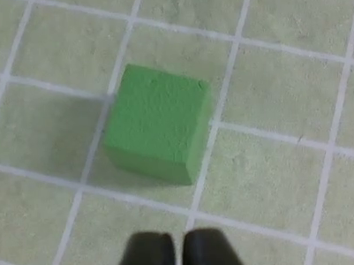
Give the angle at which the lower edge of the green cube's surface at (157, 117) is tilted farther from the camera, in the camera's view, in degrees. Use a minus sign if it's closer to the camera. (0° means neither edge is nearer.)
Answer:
-19
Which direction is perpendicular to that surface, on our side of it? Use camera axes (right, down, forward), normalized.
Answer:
x=-0.08, y=-0.31, z=-0.95
